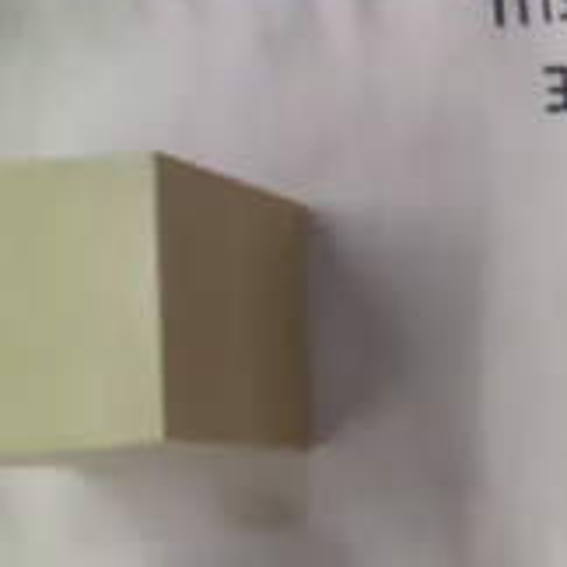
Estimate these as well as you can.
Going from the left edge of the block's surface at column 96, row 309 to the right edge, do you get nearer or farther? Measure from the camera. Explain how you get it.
Normal (right, down, forward): (-0.46, -0.13, -0.88)
Result: nearer
